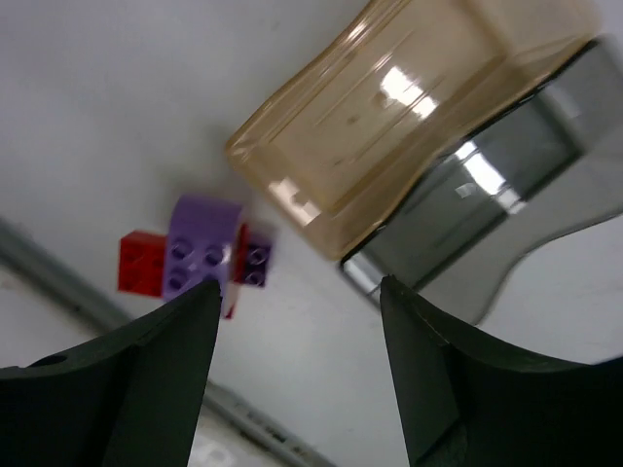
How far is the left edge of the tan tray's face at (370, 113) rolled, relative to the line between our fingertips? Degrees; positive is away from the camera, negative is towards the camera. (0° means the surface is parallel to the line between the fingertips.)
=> 0
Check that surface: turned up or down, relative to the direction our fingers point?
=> Up.
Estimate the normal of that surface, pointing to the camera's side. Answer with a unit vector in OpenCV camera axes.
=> x=-0.02, y=0.29, z=-0.96
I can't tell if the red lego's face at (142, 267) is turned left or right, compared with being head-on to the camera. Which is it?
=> Left.
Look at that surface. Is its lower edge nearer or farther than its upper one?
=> Farther.
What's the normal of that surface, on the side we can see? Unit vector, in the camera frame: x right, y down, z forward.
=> x=-0.12, y=0.30, z=-0.95
